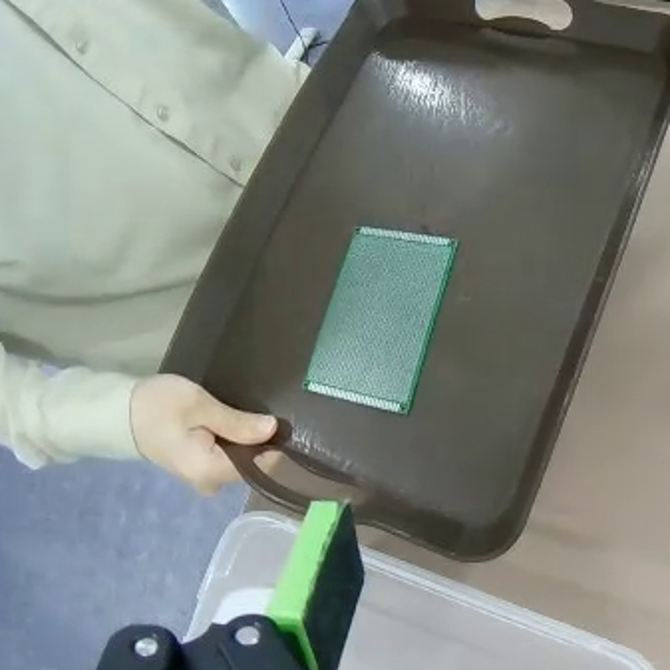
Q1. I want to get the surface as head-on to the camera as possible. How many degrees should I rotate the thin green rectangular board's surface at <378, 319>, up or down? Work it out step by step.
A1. Normal (right, down, forward): (-0.47, -0.32, -0.83)
Result: turn it down by 22°

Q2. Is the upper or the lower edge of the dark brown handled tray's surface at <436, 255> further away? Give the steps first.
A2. Normal (right, down, forward): (-0.47, -0.31, -0.83)
Result: the upper edge

